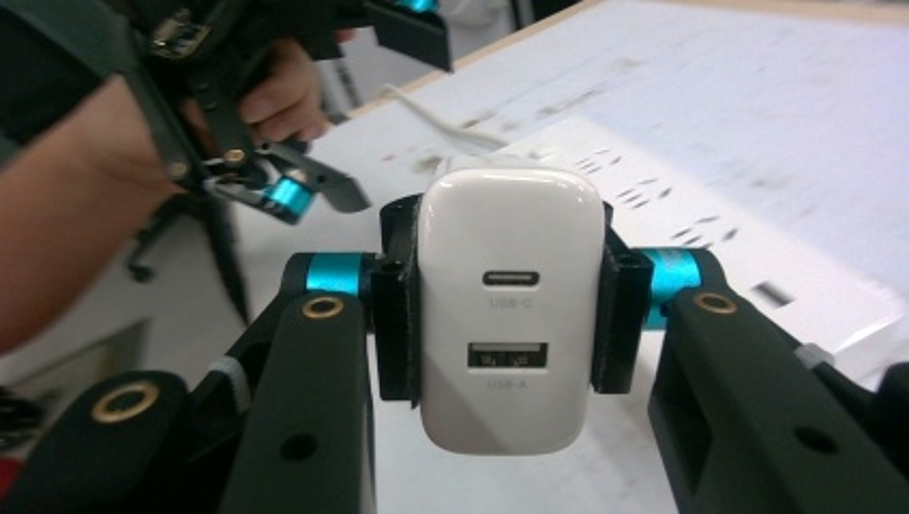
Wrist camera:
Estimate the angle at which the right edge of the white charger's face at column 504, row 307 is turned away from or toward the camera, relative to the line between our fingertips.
2° toward the camera.
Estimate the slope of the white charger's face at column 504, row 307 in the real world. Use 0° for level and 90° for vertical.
62°.
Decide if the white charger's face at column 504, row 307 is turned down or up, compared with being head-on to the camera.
Down.
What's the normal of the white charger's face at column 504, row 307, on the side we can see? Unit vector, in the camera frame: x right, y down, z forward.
[-0.04, 0.21, -0.98]
